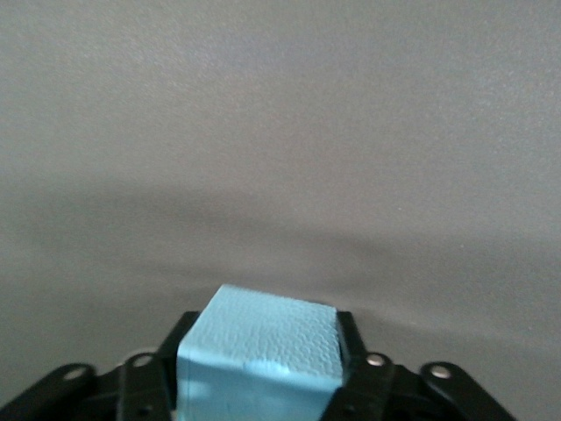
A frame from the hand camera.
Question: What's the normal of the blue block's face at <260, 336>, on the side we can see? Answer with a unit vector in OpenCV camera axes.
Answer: x=0.14, y=-0.96, z=-0.24

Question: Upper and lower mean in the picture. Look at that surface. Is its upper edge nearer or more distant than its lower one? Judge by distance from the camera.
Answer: more distant

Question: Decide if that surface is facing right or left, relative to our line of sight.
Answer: right

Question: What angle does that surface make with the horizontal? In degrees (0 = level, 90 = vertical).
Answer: 86°

